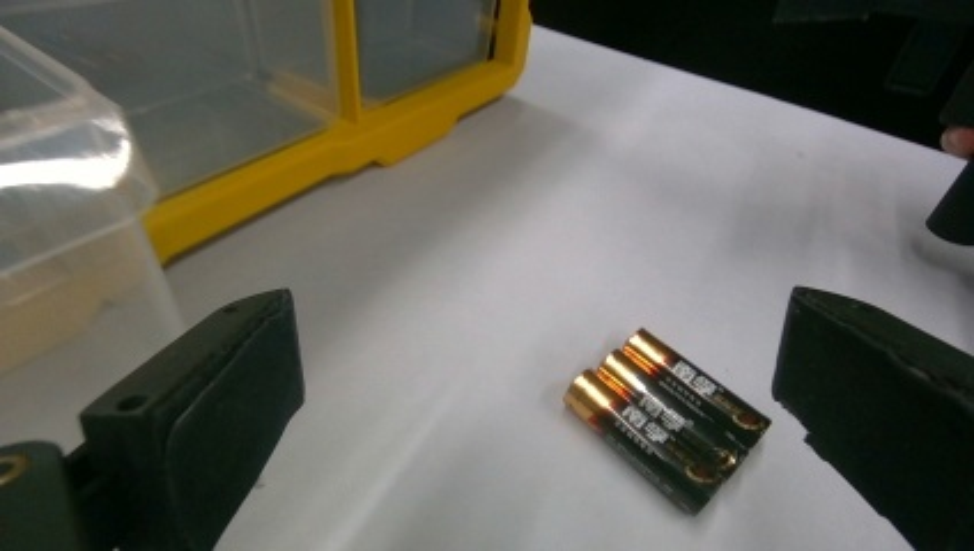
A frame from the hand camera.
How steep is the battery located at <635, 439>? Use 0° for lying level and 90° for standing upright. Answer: 0 degrees
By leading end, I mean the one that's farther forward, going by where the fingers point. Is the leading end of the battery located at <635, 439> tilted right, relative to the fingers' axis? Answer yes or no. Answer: no
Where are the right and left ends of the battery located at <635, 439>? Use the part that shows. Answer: <704, 504> and <574, 381>
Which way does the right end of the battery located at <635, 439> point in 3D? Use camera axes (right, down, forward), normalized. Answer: x=0.64, y=0.58, z=-0.50
